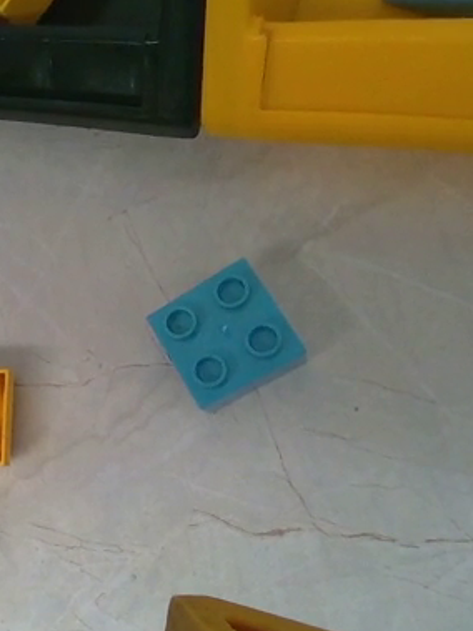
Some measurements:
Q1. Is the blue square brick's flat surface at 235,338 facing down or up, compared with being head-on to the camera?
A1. Up

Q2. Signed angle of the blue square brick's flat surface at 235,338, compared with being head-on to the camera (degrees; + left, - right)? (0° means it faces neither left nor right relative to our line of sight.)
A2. 7

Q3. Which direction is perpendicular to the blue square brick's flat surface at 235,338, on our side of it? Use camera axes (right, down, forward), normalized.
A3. (-0.13, -0.20, -0.97)

